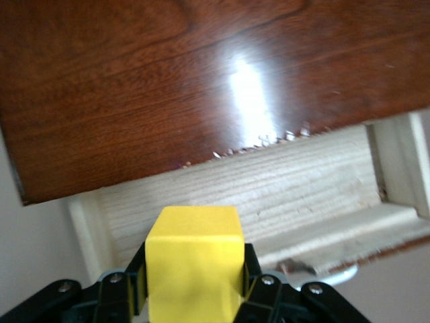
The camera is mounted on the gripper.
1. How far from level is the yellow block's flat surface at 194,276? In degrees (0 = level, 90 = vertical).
7 degrees.
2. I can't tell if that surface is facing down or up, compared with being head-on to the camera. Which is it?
Down.
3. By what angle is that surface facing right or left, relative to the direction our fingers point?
1 degree right.
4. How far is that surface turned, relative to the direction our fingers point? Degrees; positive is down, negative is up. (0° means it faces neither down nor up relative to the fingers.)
0
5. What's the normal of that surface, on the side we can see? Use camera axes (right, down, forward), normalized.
x=0.02, y=0.11, z=-0.99
